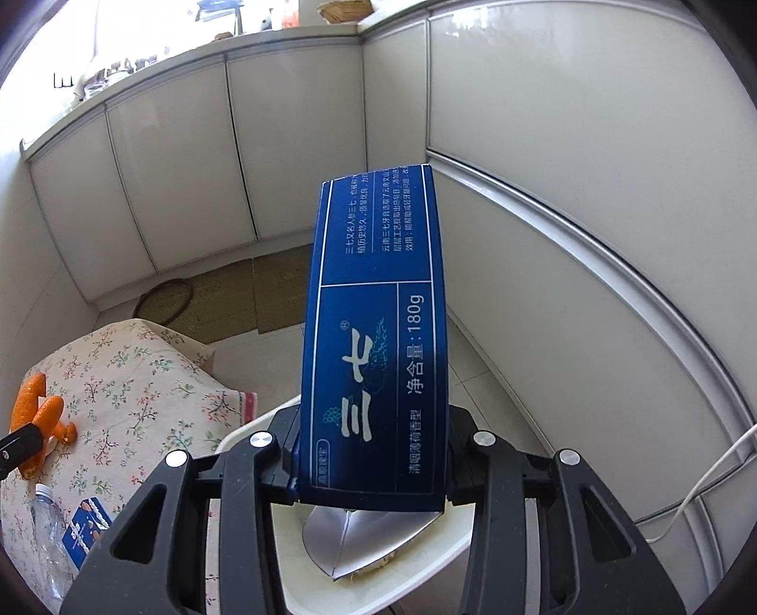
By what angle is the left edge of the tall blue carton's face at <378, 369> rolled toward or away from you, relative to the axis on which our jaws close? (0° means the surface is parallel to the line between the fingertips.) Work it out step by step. Normal (right, down, forward): (-0.11, -0.31, -0.94)
Line between the fingertips: (1.00, 0.00, 0.02)
Result: 7 degrees away from me
